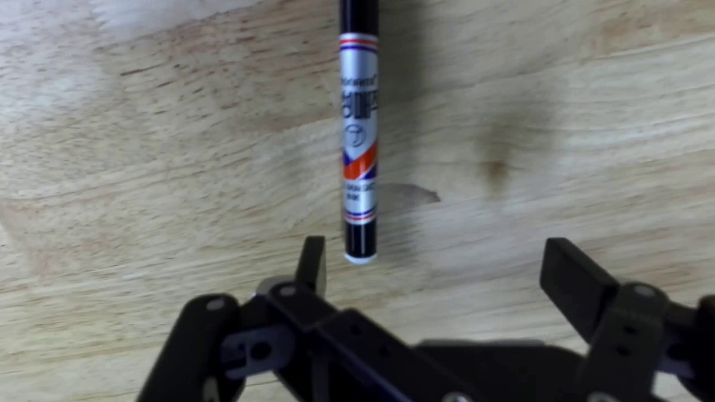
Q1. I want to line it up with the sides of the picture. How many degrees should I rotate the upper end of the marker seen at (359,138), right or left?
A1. 0 deg

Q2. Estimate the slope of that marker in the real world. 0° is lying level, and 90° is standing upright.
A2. 6 deg

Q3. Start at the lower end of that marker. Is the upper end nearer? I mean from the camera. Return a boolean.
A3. true

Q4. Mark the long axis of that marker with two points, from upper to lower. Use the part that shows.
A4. (359,0) and (359,263)

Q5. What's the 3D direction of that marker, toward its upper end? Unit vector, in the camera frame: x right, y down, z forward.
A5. x=0.00, y=-0.94, z=-0.34

